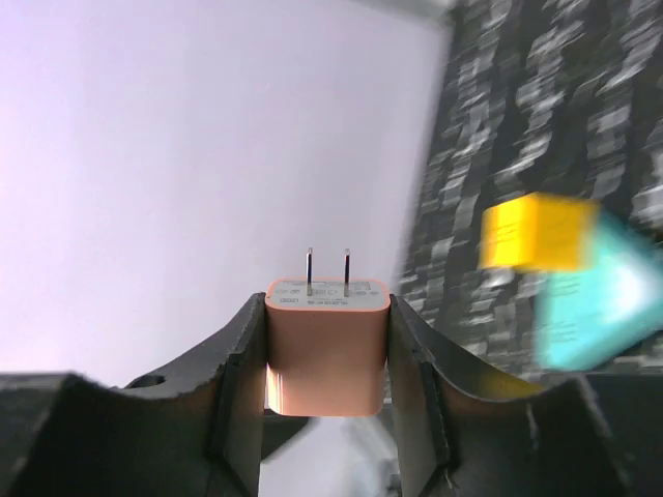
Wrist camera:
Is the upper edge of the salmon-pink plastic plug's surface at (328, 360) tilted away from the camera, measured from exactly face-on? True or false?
false
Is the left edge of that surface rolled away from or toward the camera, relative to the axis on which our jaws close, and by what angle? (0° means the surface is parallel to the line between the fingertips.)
1° toward
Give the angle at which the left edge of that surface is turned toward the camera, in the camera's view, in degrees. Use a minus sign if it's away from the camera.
0
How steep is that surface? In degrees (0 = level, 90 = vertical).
75°
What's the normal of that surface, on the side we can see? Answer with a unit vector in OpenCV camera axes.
[0.01, 0.31, -0.95]
